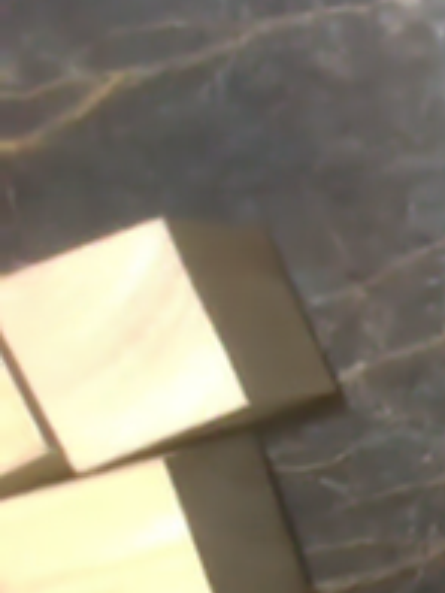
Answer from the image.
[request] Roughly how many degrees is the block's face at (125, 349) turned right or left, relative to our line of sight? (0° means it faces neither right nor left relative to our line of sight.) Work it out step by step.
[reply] Normal (right, down, forward): x=-0.45, y=0.03, z=-0.89
Result: left by 30°
